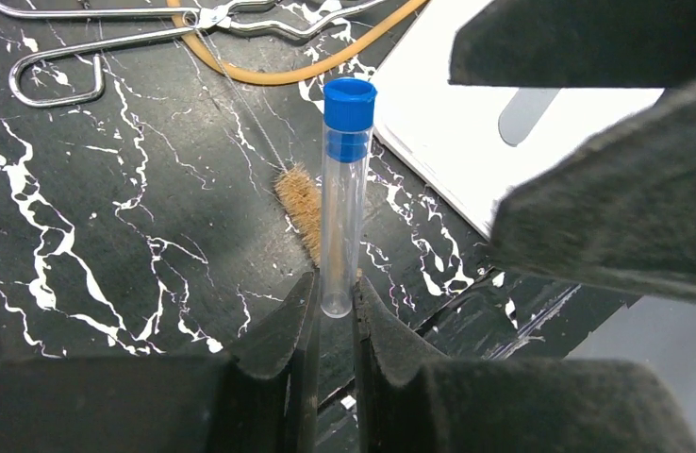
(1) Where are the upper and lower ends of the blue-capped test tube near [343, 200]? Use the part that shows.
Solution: [349, 78] and [338, 317]
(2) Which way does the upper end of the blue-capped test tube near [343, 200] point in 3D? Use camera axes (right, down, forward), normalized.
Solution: (0.04, -0.75, -0.66)
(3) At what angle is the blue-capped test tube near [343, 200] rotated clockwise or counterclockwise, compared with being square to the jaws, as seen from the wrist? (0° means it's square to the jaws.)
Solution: 2 degrees CW
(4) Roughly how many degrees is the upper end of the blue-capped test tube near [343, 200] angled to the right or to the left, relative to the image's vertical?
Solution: 3 degrees right
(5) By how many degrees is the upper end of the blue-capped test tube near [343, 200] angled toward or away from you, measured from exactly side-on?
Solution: 42 degrees toward
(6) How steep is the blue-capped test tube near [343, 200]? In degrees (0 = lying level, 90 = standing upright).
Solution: 32 degrees
